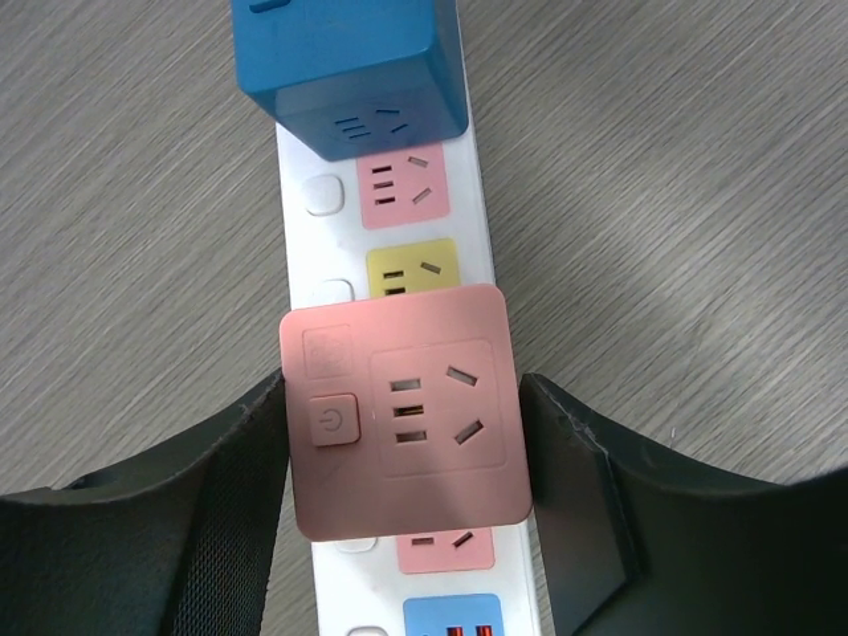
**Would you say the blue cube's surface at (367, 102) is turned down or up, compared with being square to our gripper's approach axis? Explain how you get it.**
Normal (right, down, forward): x=0.12, y=0.99, z=-0.12
Fingers: x=-0.01, y=-0.77, z=0.64
Result: down

